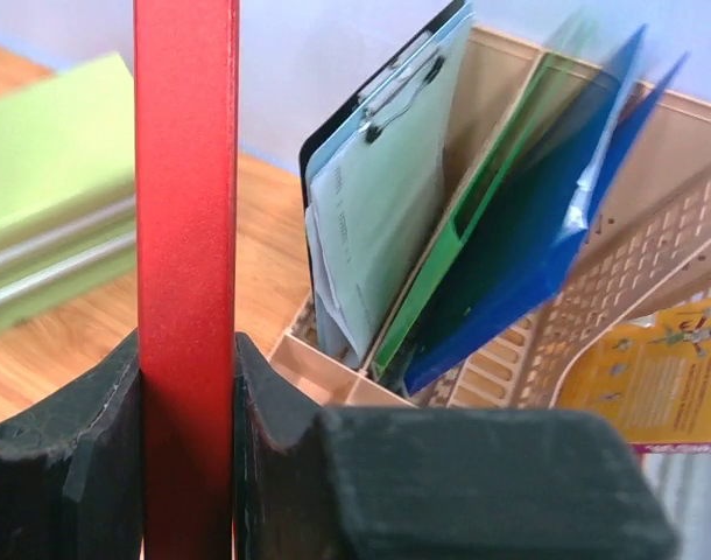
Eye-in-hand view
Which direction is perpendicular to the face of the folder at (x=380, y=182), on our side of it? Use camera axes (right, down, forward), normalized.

[0.82, 0.40, -0.41]

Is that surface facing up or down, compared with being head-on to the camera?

down

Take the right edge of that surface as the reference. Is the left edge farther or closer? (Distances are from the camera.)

closer

